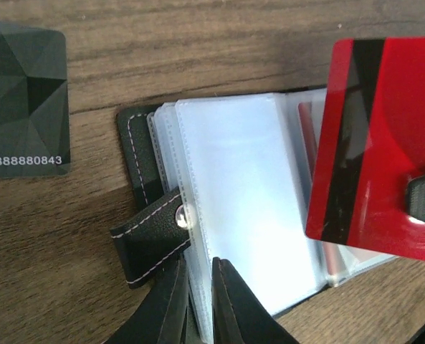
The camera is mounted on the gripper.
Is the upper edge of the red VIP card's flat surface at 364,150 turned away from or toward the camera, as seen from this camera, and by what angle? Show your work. Normal (right, down, forward): x=-0.36, y=0.14, z=-0.92
Result: Toward by 4°.
